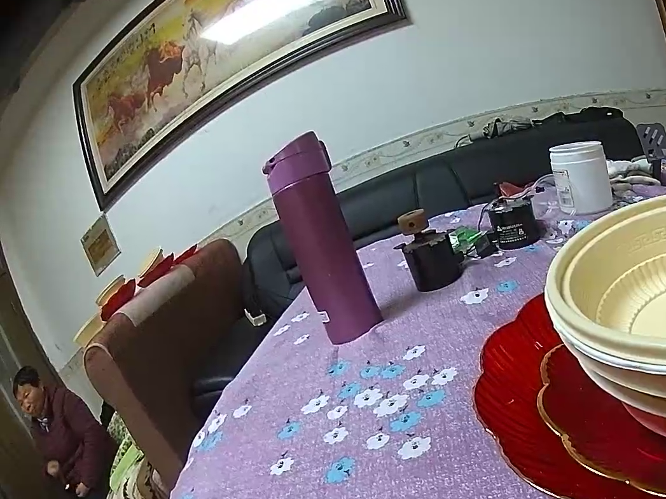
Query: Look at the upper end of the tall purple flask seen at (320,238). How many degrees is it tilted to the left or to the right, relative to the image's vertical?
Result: to the left by 20°
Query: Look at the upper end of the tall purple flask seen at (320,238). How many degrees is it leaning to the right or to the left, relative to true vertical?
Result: to the right by 2°
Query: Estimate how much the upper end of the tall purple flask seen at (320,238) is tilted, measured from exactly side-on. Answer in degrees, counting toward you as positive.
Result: 0
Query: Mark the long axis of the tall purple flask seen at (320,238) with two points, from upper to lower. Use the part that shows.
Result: (287,140) and (359,336)
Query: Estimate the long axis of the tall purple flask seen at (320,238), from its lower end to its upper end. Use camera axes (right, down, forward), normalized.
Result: x=-0.38, y=-0.93, z=-0.03
